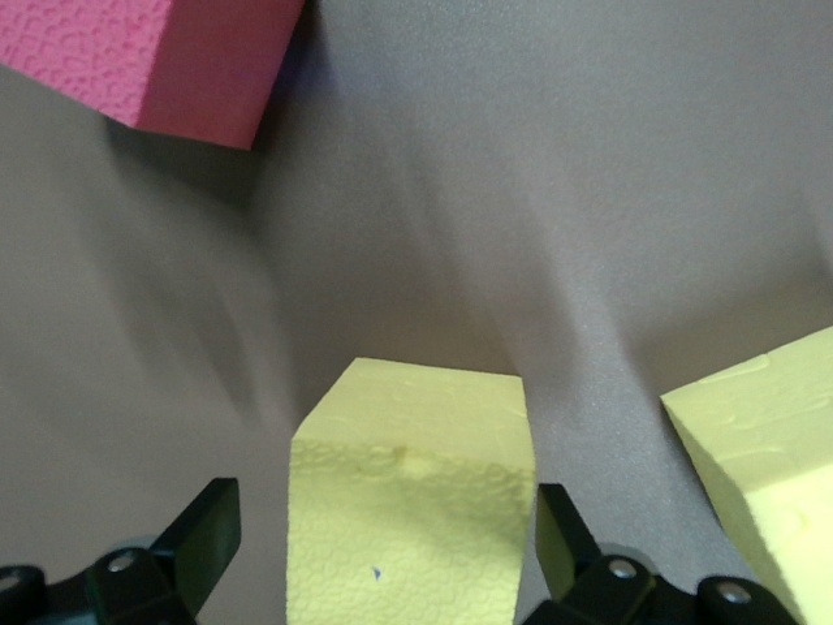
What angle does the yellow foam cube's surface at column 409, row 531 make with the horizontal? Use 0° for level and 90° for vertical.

1°

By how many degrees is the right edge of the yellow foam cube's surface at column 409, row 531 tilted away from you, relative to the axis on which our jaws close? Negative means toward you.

-7

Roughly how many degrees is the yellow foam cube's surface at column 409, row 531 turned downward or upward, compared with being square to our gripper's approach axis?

down by 6°

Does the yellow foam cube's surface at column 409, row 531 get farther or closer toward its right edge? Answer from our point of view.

closer

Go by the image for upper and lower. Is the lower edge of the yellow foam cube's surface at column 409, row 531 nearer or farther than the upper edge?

farther

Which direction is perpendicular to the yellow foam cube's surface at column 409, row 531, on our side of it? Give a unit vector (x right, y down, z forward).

(-0.12, 0.18, -0.98)

